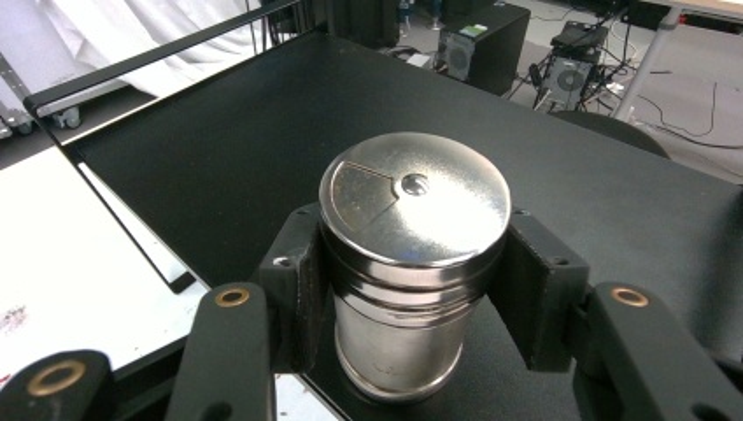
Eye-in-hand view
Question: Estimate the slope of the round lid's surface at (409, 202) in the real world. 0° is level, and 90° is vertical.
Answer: 2°

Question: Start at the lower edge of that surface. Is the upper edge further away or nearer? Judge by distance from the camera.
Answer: Further away

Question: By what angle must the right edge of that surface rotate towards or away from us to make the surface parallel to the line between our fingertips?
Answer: 0°

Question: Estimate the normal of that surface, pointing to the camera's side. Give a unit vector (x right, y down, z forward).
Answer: (0.00, -0.67, -0.74)

